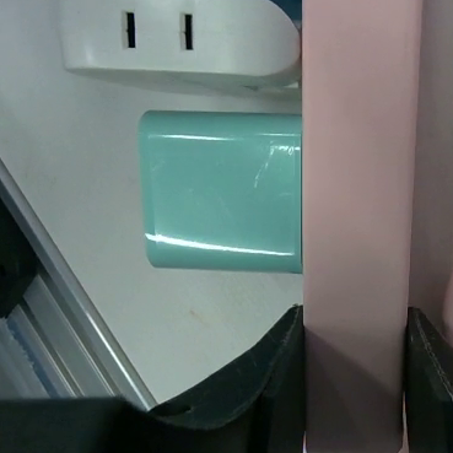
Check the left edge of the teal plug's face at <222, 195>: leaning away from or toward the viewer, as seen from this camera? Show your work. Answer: Normal (right, down, forward): [-0.32, 0.15, -0.93]
Result: away
